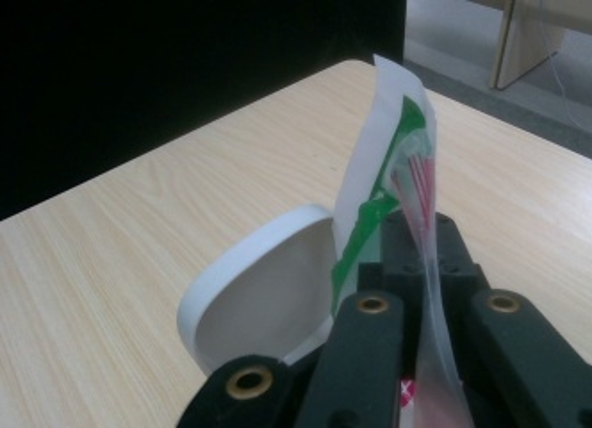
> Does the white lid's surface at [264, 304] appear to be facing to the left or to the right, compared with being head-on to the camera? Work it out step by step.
Normal (right, down, forward): (0.66, 0.47, -0.59)
Result: right
